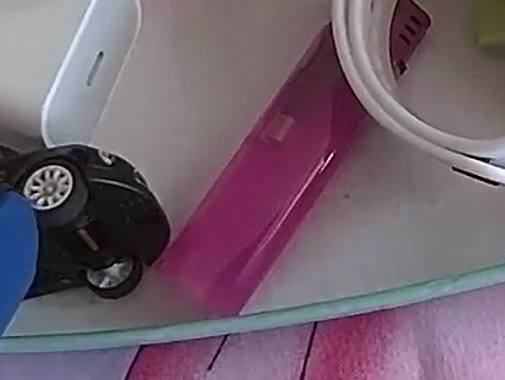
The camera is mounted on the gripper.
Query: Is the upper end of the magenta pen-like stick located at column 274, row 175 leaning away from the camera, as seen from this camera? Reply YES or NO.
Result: YES
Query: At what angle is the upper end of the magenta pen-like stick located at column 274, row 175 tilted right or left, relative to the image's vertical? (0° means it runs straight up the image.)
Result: 33° right.
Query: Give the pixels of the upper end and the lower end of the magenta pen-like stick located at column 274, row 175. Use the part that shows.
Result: column 357, row 46 and column 191, row 303
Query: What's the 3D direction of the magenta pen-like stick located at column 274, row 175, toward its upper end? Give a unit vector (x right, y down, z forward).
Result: (0.54, -0.83, 0.13)
